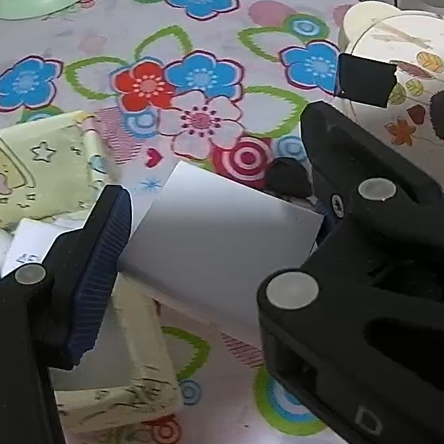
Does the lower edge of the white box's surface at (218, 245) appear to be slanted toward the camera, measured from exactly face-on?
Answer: Yes.
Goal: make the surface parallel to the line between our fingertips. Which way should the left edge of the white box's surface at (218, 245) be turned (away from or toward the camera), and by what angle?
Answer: Turn it 3 degrees toward the camera.
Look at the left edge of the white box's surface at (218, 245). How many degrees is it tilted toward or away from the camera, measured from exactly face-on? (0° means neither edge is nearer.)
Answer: 2 degrees away.
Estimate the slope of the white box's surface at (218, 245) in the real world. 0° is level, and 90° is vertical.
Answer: 7 degrees.
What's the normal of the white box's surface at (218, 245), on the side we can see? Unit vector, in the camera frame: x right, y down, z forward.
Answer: [-0.03, -0.36, -0.93]
